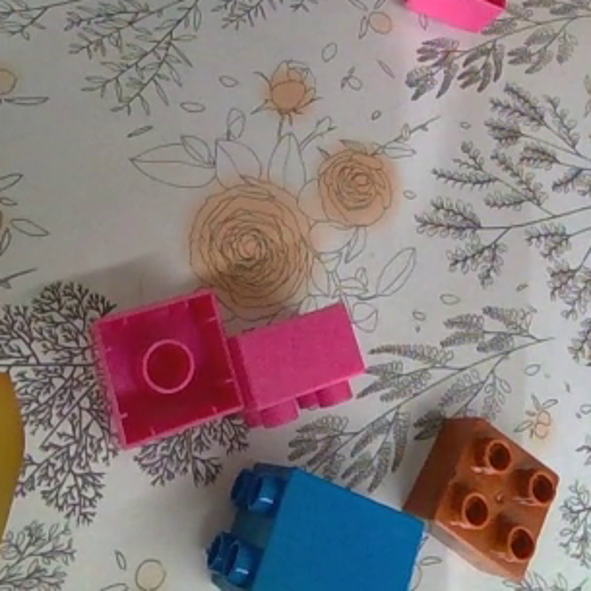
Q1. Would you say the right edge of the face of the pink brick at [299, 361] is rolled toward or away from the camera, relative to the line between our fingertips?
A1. away

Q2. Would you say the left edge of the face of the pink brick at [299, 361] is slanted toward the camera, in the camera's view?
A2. yes

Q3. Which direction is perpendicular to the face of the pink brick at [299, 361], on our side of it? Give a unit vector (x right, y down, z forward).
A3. [0.33, -0.18, -0.93]

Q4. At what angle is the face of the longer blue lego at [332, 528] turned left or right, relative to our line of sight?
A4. 21 degrees right

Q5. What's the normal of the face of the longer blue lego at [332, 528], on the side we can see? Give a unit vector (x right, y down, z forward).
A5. [0.32, -0.15, -0.93]

